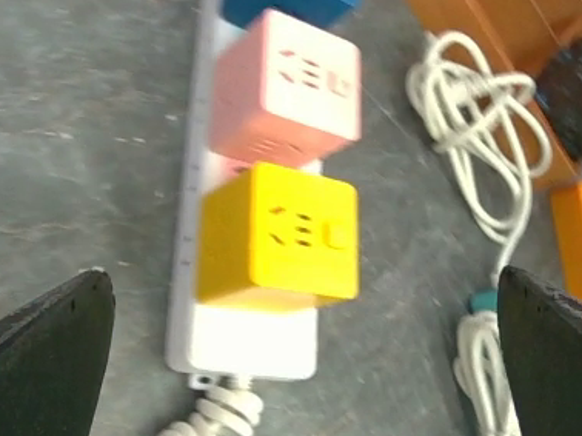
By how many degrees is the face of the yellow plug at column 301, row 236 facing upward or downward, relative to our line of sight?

Up by 16°.

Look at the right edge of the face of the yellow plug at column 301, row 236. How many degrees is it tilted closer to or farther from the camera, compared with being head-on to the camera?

Farther by 33°.

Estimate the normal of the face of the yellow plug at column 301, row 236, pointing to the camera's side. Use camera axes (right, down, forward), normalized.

x=0.52, y=-0.25, z=-0.81

